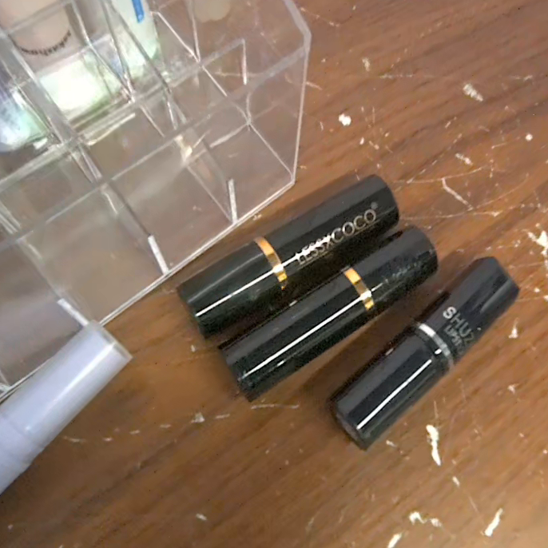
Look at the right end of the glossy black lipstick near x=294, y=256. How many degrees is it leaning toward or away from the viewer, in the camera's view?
16° away from the viewer
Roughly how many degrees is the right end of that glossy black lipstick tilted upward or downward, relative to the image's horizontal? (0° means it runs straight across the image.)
31° upward
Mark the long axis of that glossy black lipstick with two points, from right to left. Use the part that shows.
x=394, y=197 and x=191, y=317
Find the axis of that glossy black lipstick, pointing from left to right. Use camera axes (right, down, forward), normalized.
(0.85, -0.48, 0.21)
